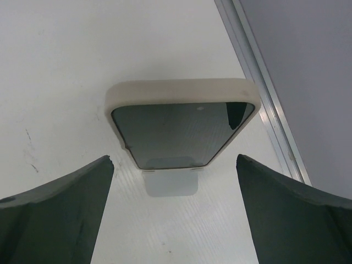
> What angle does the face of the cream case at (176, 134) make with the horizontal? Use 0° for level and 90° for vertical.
68°
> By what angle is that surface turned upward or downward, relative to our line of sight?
70° down
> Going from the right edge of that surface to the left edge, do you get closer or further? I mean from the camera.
Closer
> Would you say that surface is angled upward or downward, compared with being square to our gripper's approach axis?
Down
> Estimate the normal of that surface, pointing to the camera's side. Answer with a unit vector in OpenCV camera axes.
(0.08, 0.93, -0.35)
